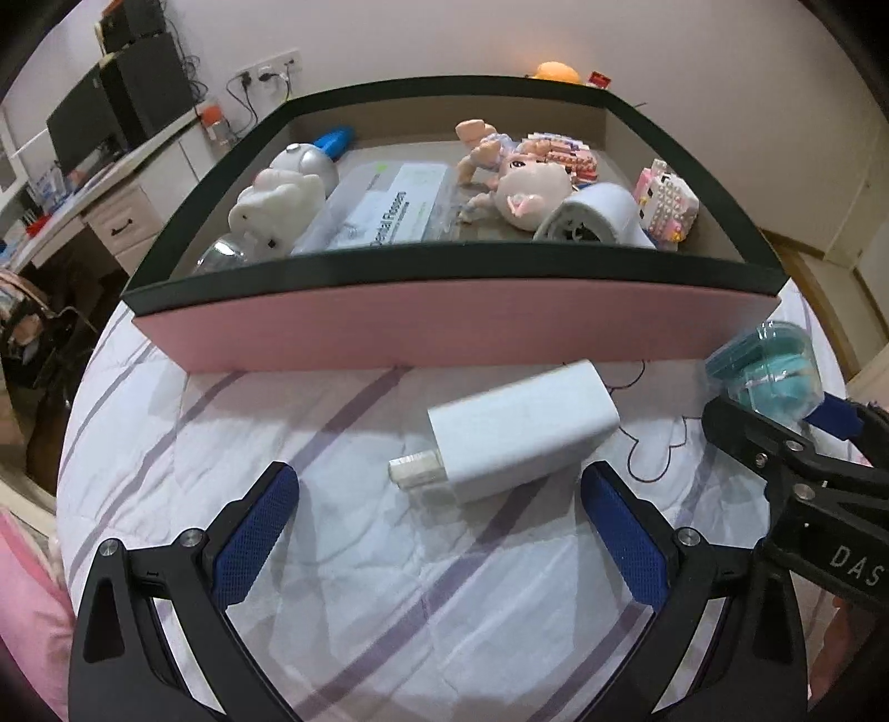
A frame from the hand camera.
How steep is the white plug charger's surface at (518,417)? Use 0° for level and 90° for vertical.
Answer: 2 deg
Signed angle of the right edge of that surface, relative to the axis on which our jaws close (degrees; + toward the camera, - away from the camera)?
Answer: 6
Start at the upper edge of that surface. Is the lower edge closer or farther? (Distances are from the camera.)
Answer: Closer
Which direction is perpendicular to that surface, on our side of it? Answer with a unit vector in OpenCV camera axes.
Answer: (-0.08, -0.51, -0.86)
